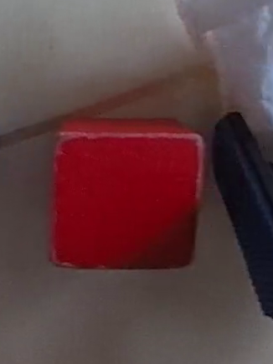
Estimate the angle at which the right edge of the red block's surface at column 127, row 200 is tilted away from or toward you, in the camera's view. away by 2°
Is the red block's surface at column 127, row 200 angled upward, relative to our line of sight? no
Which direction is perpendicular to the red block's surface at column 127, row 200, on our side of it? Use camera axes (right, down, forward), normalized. x=0.05, y=0.20, z=-0.98
